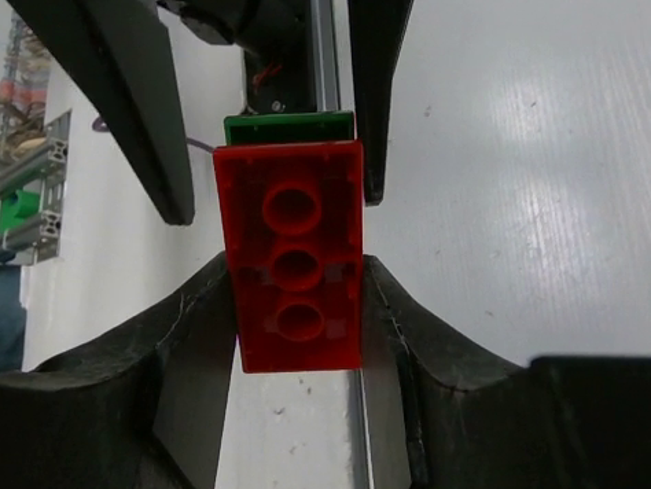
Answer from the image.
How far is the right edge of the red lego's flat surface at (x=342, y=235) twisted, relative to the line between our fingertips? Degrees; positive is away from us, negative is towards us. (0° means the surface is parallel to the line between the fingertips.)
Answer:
-1
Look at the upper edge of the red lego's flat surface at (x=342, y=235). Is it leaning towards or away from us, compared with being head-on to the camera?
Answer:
towards
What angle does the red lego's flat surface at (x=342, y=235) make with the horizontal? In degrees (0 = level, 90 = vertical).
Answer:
53 deg
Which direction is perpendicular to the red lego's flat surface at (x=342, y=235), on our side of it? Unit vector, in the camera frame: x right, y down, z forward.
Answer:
x=-0.02, y=0.49, z=-0.87
